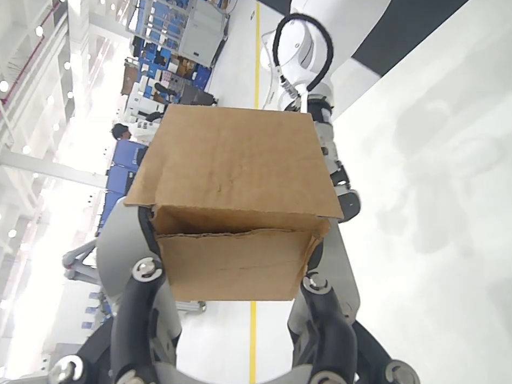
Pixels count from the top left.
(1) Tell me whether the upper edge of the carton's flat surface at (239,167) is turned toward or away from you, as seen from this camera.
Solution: Away.
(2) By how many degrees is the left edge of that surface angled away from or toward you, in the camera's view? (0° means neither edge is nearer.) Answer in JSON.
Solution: {"direction": "toward", "degrees": 4}
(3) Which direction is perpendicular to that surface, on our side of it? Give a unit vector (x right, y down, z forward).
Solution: x=0.09, y=-0.72, z=-0.69
